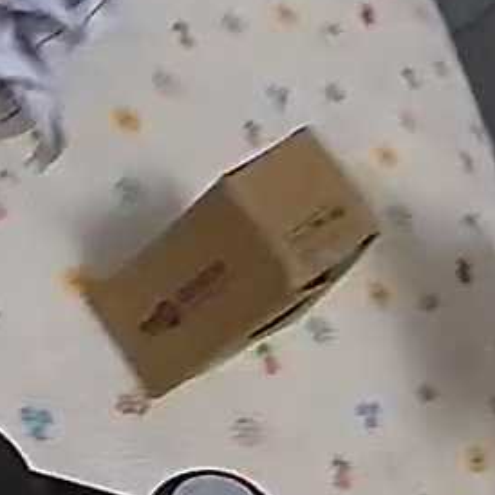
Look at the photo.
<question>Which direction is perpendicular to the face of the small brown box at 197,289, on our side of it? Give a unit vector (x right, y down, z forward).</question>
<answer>(-0.53, 0.37, -0.76)</answer>
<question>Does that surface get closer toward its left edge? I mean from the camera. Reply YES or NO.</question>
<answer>NO</answer>
